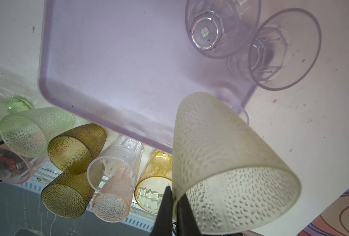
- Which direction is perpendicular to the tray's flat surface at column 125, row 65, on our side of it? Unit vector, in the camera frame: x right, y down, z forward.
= (0.00, 0.34, -0.94)
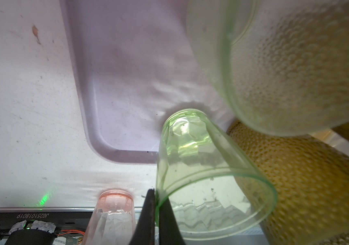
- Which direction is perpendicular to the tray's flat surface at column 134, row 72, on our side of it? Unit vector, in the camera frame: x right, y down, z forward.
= (0.19, 0.59, -0.79)
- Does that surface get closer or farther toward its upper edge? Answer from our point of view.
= closer
